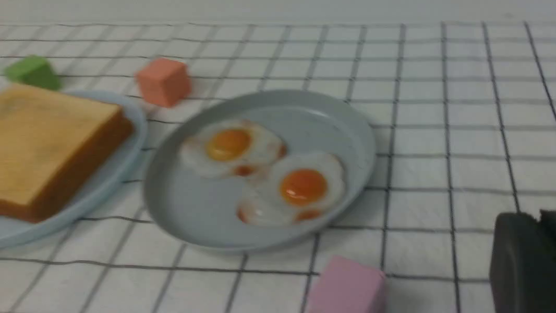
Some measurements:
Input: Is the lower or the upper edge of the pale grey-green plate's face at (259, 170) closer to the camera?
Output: lower
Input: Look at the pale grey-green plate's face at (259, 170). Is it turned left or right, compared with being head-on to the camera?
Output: left
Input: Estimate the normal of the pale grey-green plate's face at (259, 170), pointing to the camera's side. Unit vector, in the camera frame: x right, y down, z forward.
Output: x=-0.20, y=-0.68, z=-0.70
